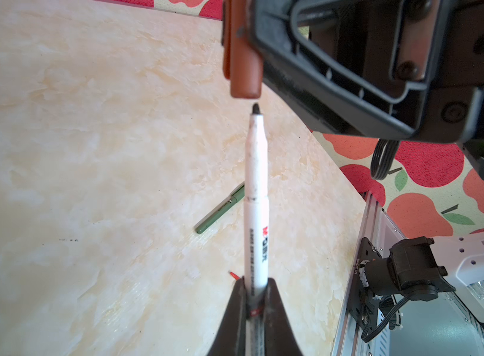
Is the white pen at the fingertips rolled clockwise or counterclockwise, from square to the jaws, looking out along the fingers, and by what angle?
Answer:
0 degrees
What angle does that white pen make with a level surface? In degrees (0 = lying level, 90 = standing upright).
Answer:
35 degrees
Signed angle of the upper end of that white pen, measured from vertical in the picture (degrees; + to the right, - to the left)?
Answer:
0
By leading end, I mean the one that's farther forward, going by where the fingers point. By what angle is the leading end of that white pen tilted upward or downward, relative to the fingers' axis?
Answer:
up by 71 degrees
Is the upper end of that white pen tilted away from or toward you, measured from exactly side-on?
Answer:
toward
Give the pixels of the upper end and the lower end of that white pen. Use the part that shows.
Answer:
(x=256, y=103) and (x=255, y=355)
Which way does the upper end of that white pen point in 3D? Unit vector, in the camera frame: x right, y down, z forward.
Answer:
x=-0.01, y=-0.99, z=-0.15
